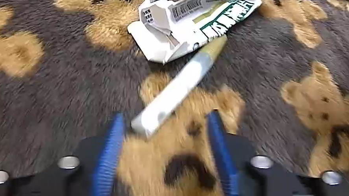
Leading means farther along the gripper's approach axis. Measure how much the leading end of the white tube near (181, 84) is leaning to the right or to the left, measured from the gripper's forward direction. To the right by 40 degrees
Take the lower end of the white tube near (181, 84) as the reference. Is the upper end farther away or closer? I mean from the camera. Farther away
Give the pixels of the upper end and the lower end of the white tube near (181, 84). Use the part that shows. (224, 34) and (137, 134)
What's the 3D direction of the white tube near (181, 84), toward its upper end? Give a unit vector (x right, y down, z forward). (0.57, -0.65, 0.50)
